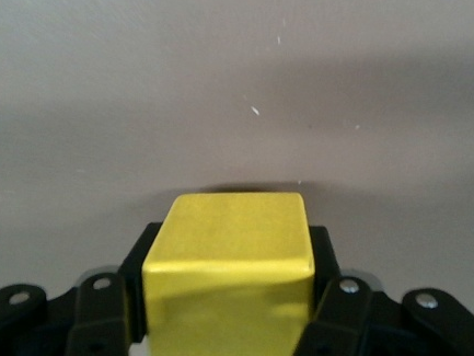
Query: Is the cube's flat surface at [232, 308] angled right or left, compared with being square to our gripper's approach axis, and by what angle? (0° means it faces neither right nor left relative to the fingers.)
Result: 0°
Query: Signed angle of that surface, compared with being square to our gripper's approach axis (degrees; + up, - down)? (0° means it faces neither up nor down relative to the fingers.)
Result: -3
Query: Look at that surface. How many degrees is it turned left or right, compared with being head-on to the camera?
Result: 5° left
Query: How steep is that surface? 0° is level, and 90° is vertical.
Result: 2°
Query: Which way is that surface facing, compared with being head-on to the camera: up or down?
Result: Down
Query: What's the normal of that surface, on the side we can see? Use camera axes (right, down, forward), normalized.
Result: [-0.07, 0.36, -0.93]
